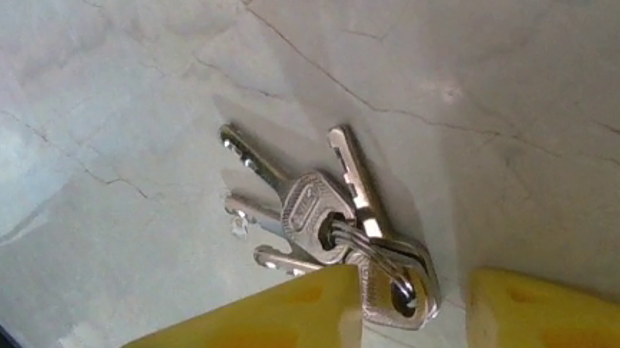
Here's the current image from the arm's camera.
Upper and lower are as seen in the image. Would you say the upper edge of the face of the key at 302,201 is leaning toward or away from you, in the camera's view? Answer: toward
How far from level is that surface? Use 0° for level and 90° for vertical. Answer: 16 degrees
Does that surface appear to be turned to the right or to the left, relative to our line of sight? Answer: left
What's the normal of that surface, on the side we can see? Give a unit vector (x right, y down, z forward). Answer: [-0.67, 0.19, -0.72]
